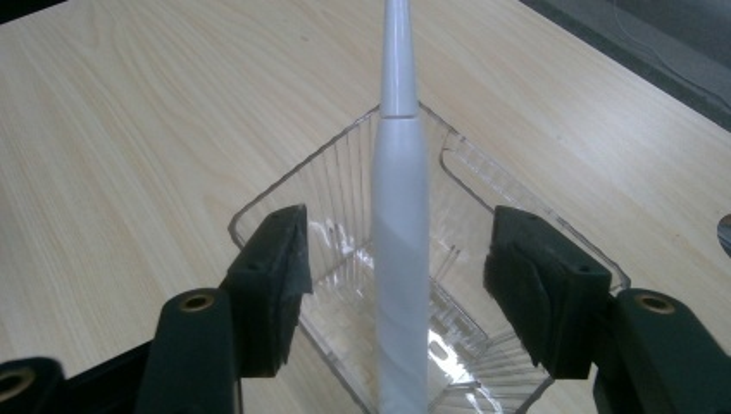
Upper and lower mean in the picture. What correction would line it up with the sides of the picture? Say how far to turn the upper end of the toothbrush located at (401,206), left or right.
turn it right by 1 degree
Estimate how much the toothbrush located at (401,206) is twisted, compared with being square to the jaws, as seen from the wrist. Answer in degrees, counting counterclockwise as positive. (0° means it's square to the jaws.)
2
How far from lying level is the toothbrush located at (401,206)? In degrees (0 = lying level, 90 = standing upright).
38 degrees
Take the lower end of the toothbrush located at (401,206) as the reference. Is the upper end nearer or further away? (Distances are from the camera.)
nearer
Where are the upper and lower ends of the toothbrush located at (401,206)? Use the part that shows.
(397,0) and (404,413)
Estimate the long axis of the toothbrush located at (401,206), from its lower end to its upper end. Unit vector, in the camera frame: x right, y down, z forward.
[-0.04, -0.98, -0.18]
